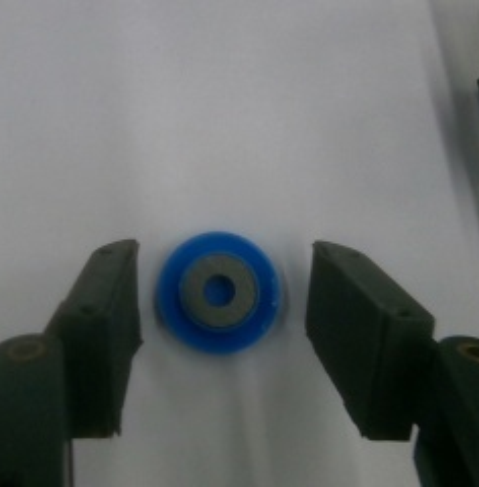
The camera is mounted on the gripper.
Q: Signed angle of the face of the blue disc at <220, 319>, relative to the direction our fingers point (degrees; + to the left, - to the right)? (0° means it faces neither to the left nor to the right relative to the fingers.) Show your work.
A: Normal (right, down, forward): x=0.10, y=-0.12, z=-0.99
Fingers: x=-0.12, y=-0.29, z=0.95
Result: 2
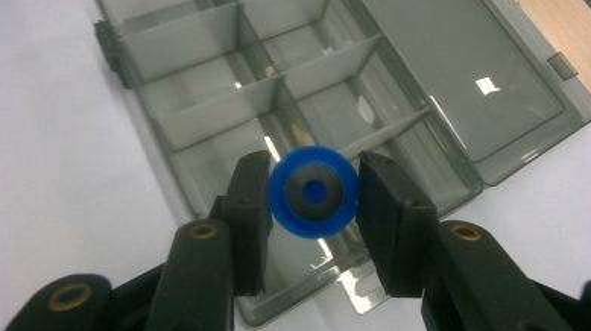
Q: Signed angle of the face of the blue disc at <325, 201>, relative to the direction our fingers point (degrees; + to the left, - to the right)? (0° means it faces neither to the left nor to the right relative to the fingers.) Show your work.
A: Normal (right, down, forward): x=0.01, y=0.05, z=-1.00
Fingers: x=-0.04, y=-0.32, z=0.94
Result: 2
